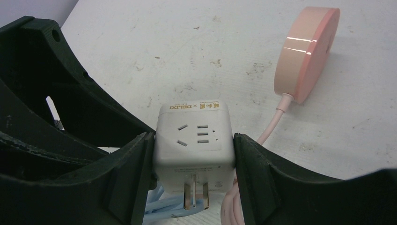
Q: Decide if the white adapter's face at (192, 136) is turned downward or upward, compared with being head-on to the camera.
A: Upward
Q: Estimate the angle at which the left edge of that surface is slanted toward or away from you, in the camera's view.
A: 7° away from me
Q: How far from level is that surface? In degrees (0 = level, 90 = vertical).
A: 23°
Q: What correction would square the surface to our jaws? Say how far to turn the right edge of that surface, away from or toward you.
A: Turn it 5° away from me
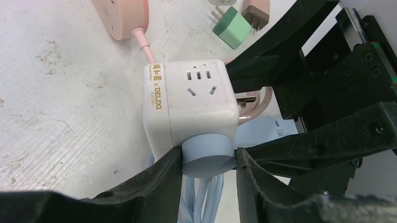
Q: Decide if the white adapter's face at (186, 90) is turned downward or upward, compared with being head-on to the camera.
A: Upward
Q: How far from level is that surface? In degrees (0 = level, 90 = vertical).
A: 31°
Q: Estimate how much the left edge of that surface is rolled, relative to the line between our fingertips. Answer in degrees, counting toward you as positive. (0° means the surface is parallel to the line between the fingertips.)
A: 5
